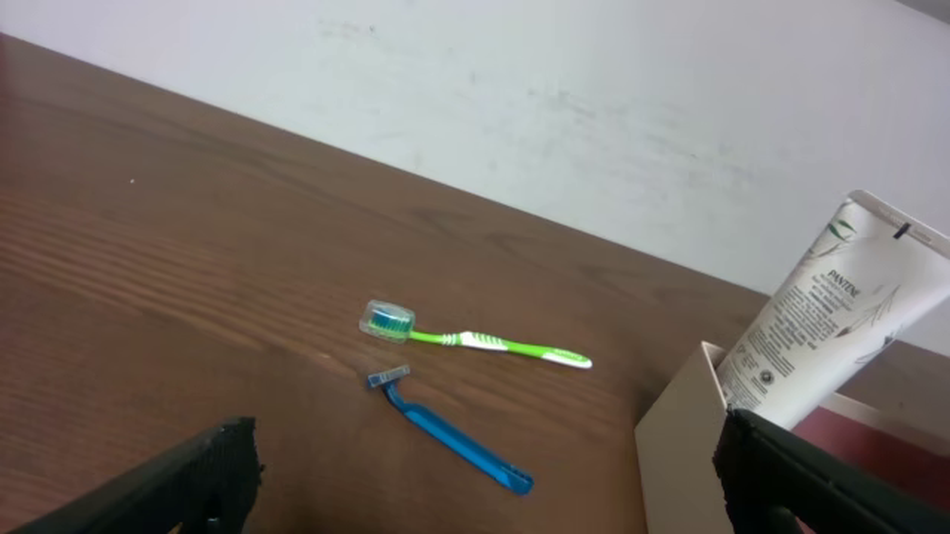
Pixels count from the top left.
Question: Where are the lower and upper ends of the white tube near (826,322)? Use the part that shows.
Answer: (744,414) and (921,216)

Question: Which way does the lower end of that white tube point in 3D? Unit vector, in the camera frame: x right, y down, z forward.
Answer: (-0.44, 0.82, 0.36)

